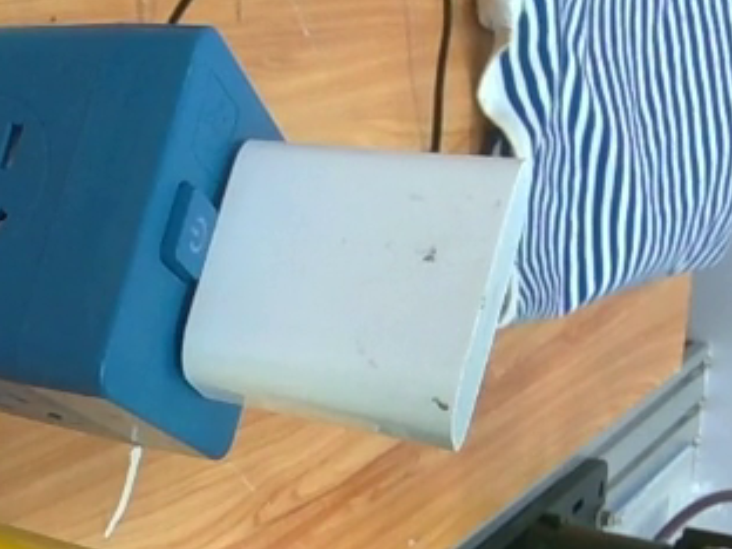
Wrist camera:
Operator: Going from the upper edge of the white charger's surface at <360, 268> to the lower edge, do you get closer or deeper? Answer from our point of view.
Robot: closer
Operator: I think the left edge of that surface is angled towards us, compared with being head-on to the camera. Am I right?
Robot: nope
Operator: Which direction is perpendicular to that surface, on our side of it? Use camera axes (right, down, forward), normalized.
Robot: (-0.14, -0.28, -0.95)
